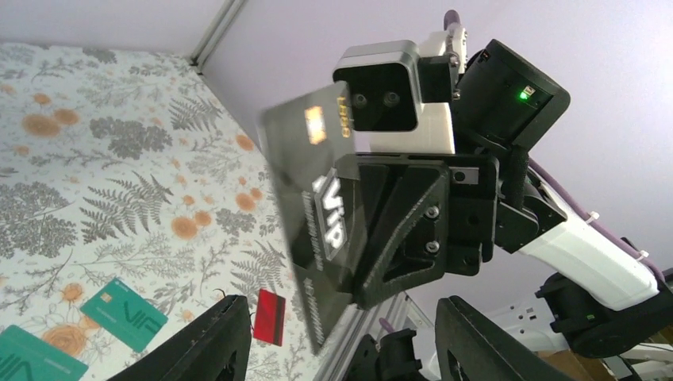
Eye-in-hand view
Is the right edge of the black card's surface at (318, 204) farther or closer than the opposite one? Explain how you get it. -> Normal (right, down, forward): [0.89, 0.06, -0.45]
Result: farther
